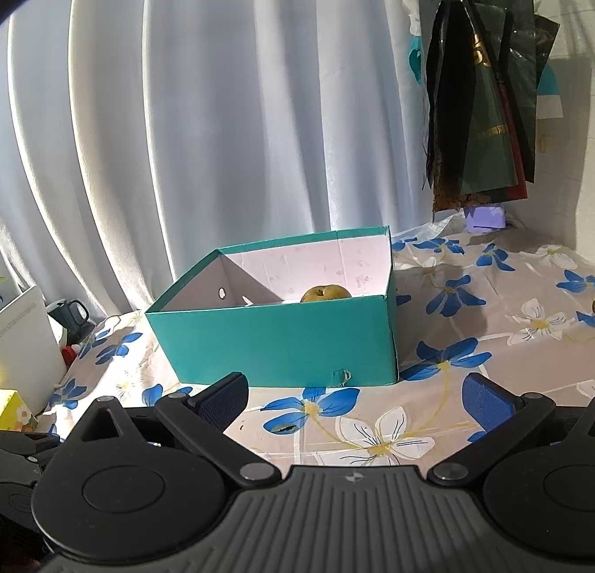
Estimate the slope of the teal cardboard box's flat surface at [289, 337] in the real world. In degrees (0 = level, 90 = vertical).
90 degrees
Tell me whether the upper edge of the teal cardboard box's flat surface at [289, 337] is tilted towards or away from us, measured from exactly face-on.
Towards
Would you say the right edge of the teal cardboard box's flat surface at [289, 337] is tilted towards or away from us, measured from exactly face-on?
Towards
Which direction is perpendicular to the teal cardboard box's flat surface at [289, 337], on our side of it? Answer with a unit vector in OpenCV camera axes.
(-0.25, 0.47, -0.84)
